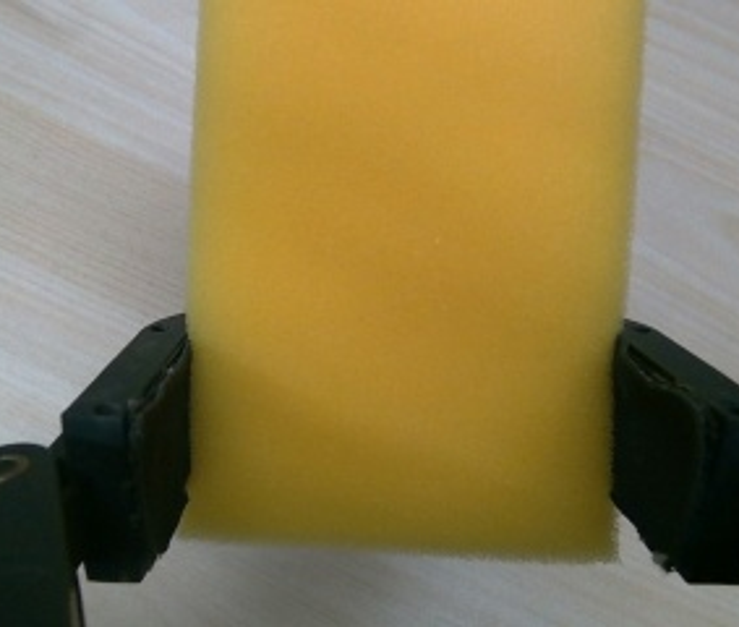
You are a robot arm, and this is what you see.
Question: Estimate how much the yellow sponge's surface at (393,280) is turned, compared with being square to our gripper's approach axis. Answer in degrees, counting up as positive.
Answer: 14

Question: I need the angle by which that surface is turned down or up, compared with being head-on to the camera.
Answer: 0°

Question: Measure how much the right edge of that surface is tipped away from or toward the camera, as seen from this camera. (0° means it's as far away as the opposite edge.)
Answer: 2° away

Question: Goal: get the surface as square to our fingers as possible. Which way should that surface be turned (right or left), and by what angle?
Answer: turn it 3° right

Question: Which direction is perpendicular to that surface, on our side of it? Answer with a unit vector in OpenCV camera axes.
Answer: (-0.01, 0.05, -1.00)

